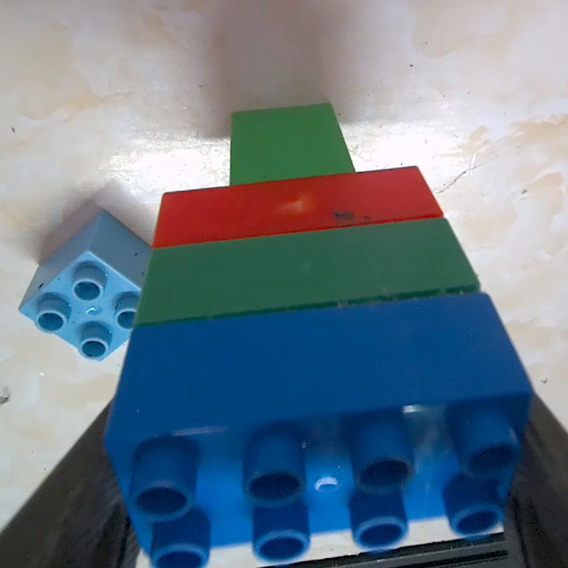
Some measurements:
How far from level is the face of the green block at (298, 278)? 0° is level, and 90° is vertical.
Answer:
90 degrees
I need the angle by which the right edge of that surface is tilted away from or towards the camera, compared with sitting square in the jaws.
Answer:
towards the camera by 1 degree
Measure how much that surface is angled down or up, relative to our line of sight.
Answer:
up by 48 degrees
